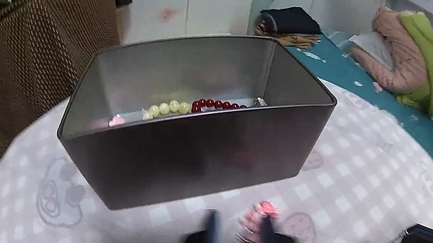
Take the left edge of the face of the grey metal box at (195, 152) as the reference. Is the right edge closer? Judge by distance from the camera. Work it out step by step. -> Normal (right, down, forward): [0.22, 0.67, -0.71]
Result: no
